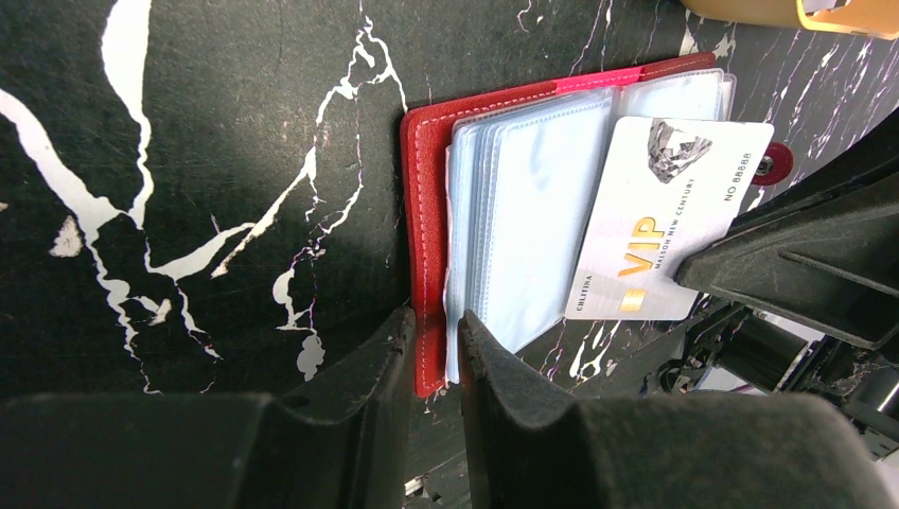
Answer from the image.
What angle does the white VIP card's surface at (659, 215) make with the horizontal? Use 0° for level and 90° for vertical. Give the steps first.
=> Normal (right, down, forward): [-0.01, 0.55, -0.84]
Up: [0.63, 0.43, -0.65]
Result: 39 deg
